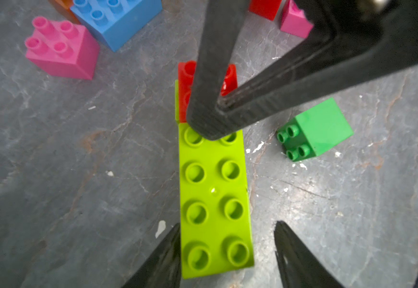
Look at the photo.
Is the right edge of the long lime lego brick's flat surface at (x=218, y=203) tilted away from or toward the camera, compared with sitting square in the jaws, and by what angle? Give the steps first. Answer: Normal (right, down, forward): [-0.02, -0.19, -0.98]
Line between the fingertips: [0.99, 0.00, -0.12]
Result: 6° away
